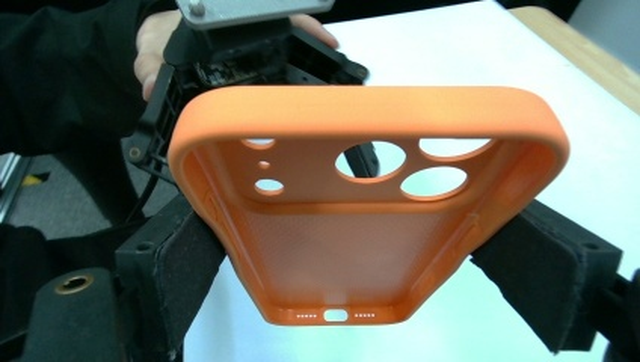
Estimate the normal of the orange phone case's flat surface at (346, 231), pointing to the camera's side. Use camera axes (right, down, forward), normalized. (0.00, 0.79, -0.62)
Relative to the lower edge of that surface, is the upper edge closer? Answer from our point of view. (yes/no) yes
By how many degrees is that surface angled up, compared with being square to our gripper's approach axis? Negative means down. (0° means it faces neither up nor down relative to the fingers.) -34
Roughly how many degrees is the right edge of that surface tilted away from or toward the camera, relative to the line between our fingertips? 0 degrees
